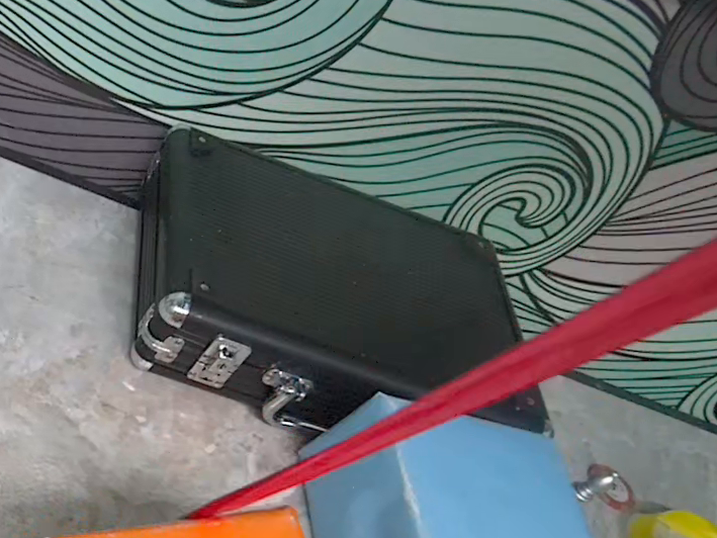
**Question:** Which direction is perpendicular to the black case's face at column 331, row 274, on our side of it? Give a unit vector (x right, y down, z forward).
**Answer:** x=0.58, y=-0.66, z=-0.47

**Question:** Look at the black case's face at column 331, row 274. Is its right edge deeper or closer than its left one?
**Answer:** Deeper.

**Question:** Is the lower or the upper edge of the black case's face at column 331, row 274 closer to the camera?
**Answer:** Lower.

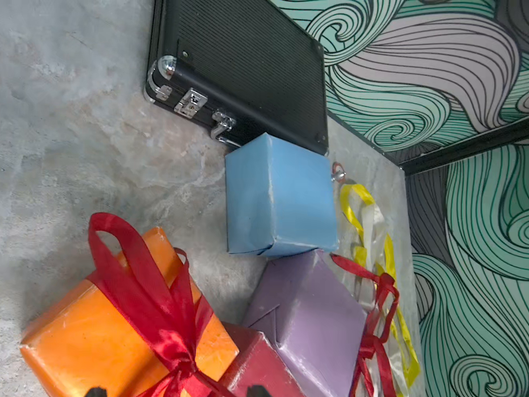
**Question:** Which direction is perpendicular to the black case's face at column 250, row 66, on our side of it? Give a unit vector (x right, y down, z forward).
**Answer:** x=0.73, y=-0.27, z=-0.63

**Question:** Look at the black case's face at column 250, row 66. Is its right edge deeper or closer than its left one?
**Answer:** Deeper.

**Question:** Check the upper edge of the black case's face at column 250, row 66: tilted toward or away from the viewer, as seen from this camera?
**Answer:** Away.

